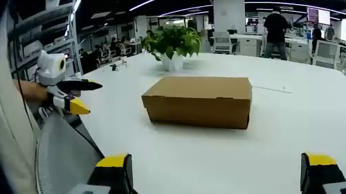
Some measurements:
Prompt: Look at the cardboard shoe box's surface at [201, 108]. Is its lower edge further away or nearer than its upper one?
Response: Further away.

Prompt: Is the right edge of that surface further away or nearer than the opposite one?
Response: Nearer.

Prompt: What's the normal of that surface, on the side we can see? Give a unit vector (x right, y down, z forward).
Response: (-0.40, 0.48, -0.78)

